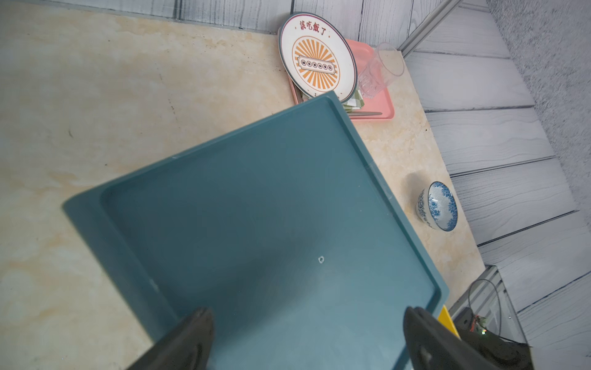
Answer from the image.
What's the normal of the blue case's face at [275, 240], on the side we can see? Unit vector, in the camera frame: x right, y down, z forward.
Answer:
(0.42, -0.27, -0.87)
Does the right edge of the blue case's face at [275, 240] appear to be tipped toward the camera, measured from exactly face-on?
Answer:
No.
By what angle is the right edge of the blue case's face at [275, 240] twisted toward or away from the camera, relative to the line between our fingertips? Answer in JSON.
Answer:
{"direction": "away", "degrees": 27}
